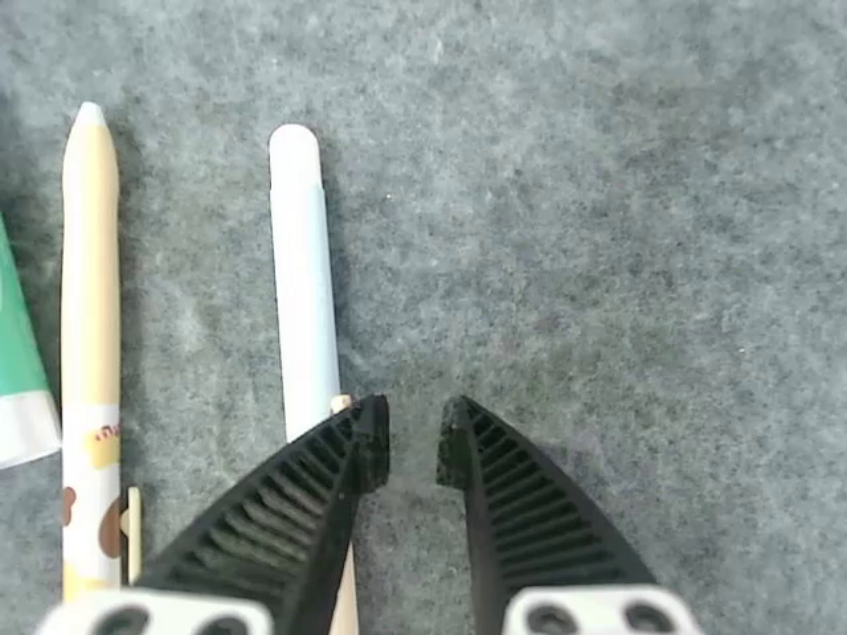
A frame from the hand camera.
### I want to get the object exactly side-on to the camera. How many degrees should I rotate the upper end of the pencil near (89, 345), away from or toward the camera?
turn it toward the camera by 7 degrees

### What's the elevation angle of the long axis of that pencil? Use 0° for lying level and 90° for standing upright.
0 degrees

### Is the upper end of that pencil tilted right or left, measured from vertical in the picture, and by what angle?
right by 1 degree

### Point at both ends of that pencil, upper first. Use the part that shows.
(93, 102) and (88, 595)

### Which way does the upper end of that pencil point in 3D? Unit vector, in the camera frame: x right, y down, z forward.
[-0.06, -0.99, 0.14]

